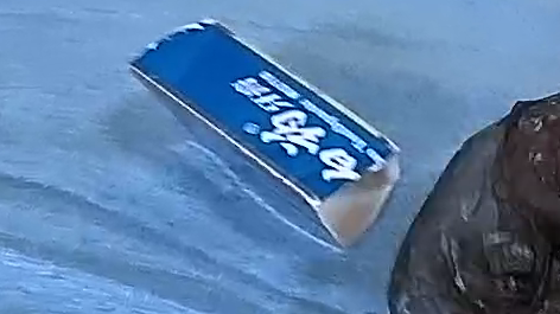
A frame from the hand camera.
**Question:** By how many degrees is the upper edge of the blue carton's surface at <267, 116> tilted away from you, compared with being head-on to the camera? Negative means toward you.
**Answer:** 44

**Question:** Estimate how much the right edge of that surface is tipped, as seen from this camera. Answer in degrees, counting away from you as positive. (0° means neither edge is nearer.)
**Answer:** 6

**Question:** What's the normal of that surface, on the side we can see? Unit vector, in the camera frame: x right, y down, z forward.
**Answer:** x=0.08, y=-0.65, z=-0.76

